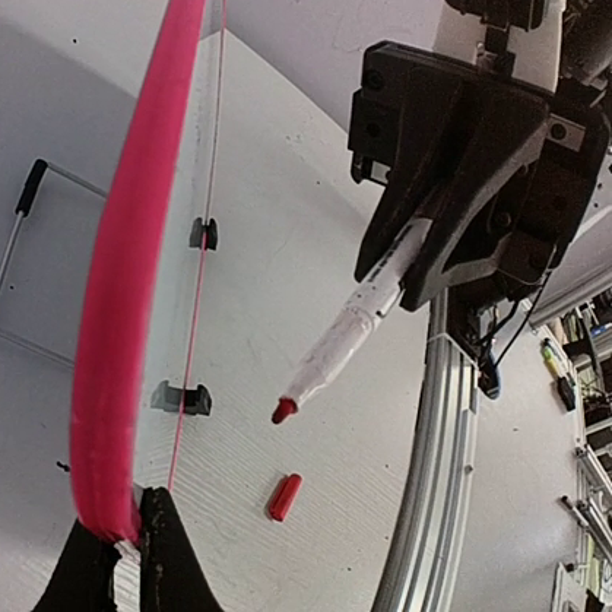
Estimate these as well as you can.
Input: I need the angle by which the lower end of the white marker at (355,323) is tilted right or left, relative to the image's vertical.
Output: left by 36°
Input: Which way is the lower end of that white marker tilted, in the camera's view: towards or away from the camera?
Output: towards
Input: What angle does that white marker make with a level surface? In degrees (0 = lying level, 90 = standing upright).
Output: 17°
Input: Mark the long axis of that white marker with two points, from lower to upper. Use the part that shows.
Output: (275,423) and (427,218)
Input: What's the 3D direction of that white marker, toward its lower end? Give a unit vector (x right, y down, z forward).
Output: [-0.55, 0.63, -0.56]
